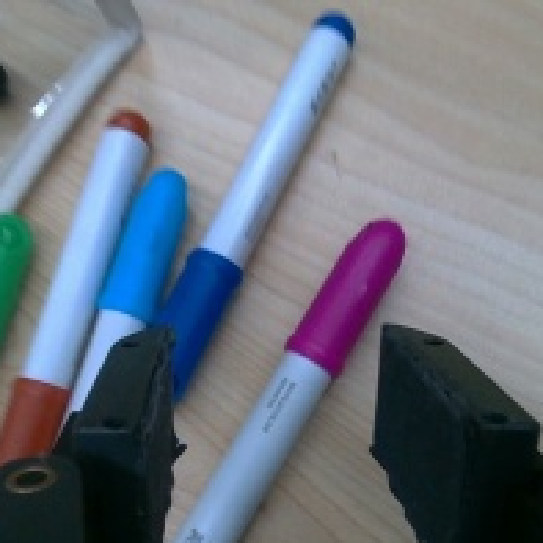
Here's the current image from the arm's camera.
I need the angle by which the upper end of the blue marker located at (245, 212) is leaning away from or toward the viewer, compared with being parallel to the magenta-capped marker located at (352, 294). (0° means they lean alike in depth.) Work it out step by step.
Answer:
Ends: upper (345, 17); lower (157, 386)
Axis, lower to upper (right, down, forward): x=0.42, y=-0.85, z=0.31
Other ends: upper (395, 223); lower (309, 362)
Other axis, lower to upper: x=0.53, y=-0.82, z=0.24
Result: 5° away from the viewer.
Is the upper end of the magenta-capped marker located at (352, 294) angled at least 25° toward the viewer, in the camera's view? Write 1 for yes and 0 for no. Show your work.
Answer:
Ends: upper (395, 223); lower (309, 362)
Axis, lower to upper (right, down, forward): x=0.53, y=-0.82, z=0.24
Result: 0
